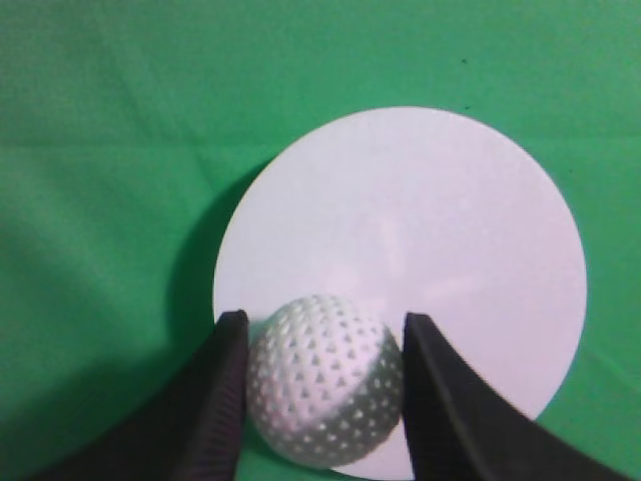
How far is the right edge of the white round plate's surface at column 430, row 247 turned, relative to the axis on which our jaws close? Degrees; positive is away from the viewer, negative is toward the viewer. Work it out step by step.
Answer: Normal (right, down, forward): x=0.00, y=0.11, z=-0.99
Line between the fingertips: x=1.00, y=0.01, z=0.00
Result: 0
